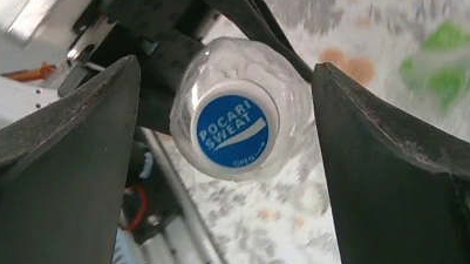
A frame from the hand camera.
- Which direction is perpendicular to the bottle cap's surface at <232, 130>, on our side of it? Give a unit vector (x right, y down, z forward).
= [-0.01, 0.19, -0.98]
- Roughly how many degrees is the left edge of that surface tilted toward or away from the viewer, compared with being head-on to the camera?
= 1 degree away from the viewer
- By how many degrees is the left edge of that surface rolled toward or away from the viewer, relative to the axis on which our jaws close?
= 1 degree away from the viewer
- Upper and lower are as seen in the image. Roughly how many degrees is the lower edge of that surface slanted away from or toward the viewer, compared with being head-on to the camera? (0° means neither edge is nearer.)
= 11 degrees away from the viewer
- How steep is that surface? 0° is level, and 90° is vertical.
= 45 degrees
